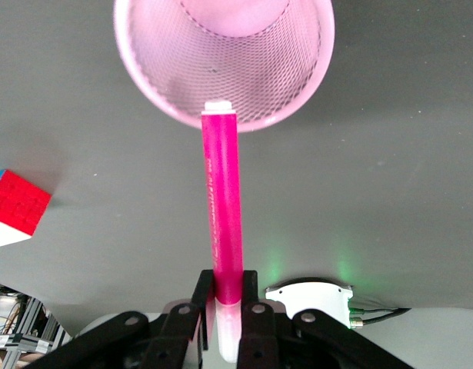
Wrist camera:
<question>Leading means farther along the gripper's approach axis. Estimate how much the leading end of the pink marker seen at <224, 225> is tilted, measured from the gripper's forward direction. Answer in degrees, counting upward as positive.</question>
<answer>-74</answer>
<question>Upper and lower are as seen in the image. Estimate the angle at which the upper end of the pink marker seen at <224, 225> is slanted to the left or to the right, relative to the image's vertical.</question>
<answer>3° left</answer>
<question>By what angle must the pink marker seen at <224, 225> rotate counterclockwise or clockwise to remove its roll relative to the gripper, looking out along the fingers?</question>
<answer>0°</answer>
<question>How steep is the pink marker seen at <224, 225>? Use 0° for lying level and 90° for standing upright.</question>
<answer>32°</answer>
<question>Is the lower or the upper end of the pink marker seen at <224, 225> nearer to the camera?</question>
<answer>upper</answer>
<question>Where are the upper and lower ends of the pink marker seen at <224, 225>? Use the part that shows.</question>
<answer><218, 101> and <231, 361></answer>
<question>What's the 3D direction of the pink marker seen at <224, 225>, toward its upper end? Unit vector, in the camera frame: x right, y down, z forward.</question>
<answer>[-0.03, -0.94, -0.34]</answer>
